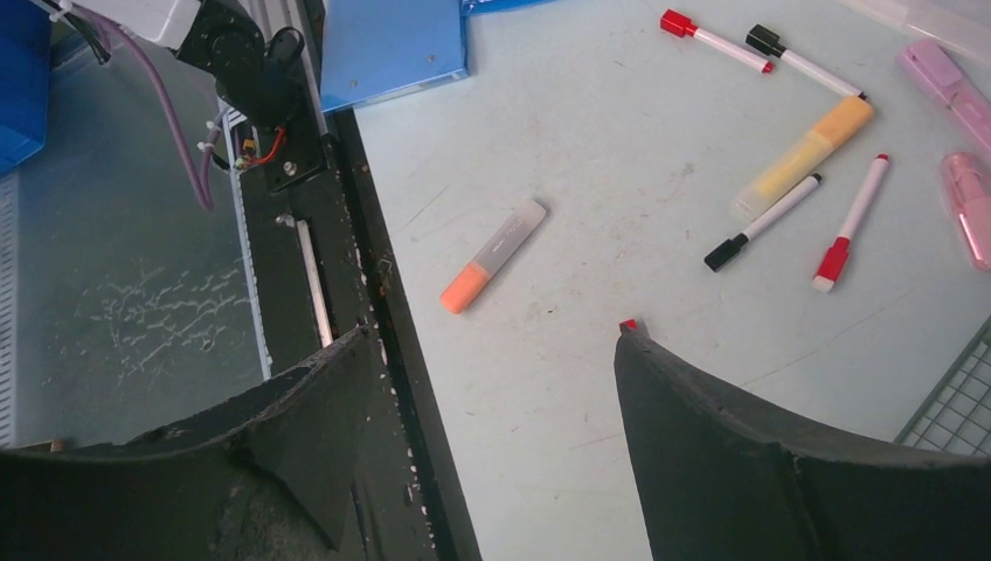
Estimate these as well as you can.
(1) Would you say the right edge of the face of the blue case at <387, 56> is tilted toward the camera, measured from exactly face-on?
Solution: Yes
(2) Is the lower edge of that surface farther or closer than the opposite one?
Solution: Closer
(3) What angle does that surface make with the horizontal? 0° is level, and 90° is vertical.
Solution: 2 deg
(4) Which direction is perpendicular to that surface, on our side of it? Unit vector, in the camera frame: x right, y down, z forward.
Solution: (-0.31, -0.28, -0.91)
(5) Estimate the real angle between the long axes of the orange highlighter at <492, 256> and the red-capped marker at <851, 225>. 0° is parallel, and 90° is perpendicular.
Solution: 11 deg
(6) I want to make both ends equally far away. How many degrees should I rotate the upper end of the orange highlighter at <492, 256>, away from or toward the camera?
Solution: Turn it 6 deg toward the camera
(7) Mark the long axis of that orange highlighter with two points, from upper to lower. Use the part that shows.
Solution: <539, 204> and <446, 308>
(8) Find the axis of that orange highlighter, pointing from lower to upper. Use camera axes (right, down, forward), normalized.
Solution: (0.66, -0.75, 0.07)
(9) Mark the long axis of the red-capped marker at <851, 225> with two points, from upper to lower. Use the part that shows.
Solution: <885, 154> and <819, 290>
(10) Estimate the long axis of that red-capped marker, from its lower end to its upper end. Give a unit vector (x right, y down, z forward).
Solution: (0.51, -0.85, 0.14)
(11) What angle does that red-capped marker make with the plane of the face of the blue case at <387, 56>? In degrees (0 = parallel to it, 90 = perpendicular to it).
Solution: 2 deg
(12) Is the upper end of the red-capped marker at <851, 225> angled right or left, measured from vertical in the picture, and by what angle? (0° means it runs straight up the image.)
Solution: 26 deg right
